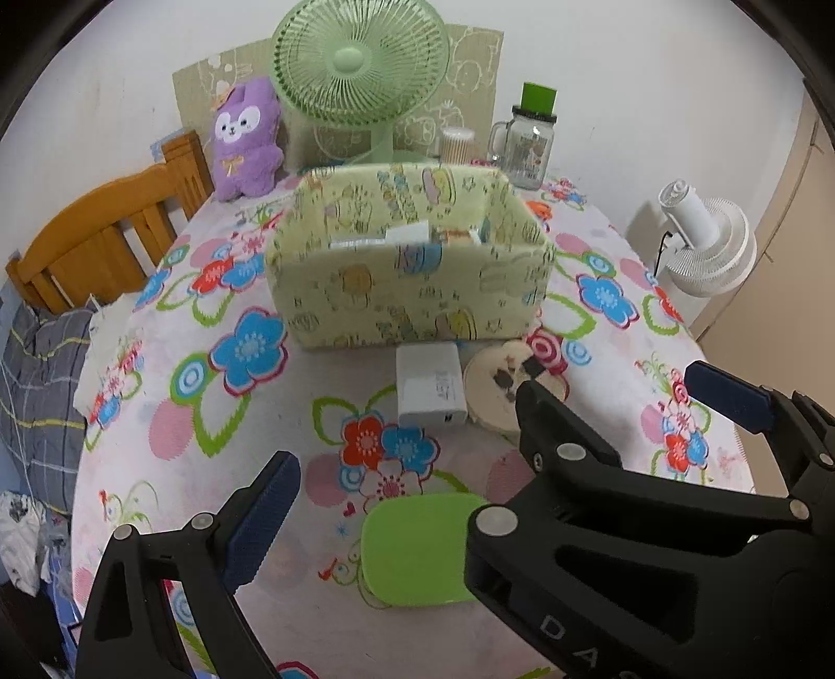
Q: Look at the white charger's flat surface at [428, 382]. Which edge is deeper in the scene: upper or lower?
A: upper
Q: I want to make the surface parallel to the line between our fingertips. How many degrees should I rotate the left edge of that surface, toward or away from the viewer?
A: turn it 1° toward the viewer
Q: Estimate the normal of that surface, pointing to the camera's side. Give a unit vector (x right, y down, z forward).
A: [-0.01, -0.63, -0.78]
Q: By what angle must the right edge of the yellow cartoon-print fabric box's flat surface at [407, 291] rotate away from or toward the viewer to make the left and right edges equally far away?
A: turn it 6° toward the viewer
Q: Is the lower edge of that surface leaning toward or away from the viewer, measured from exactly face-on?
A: away
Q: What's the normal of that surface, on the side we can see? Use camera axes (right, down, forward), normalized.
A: [0.09, 0.80, -0.59]
